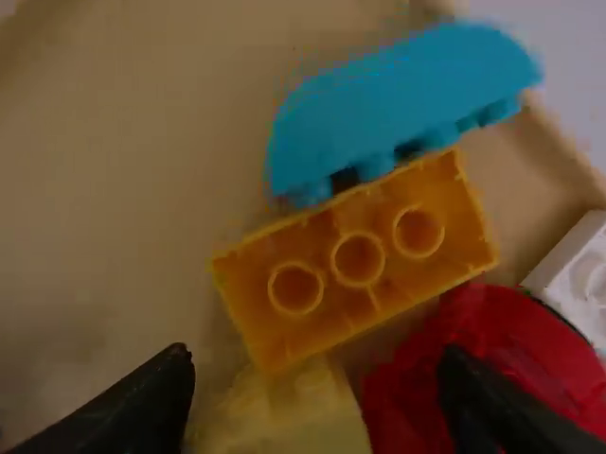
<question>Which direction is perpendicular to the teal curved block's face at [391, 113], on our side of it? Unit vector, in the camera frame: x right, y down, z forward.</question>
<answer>[0.09, 0.03, -1.00]</answer>
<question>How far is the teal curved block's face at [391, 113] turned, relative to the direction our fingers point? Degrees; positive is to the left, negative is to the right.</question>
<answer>-7</answer>
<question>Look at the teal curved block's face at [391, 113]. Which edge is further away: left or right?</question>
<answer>Right.</answer>
